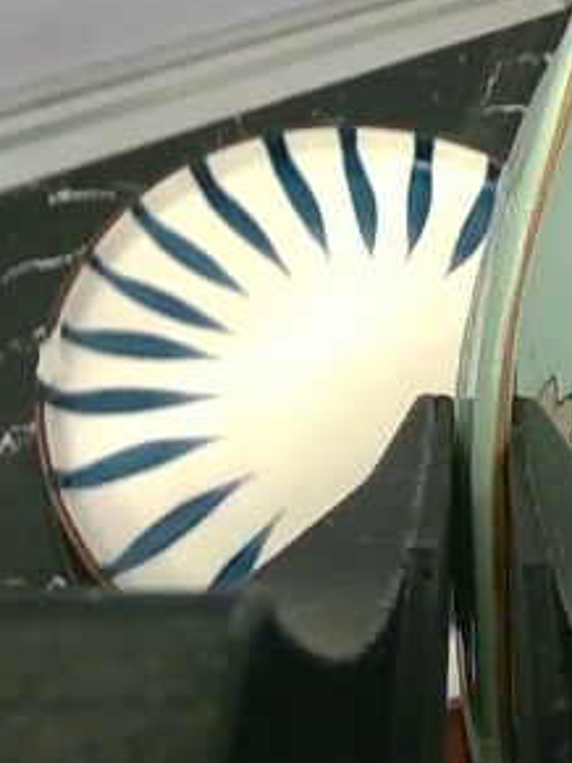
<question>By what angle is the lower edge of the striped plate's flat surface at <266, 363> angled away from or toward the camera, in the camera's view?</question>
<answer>toward by 28 degrees</answer>
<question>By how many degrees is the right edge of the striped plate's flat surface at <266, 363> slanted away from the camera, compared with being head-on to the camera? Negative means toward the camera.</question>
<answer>5</answer>
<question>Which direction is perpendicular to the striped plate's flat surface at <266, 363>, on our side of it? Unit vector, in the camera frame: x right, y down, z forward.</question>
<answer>[0.09, -0.45, -0.89]</answer>
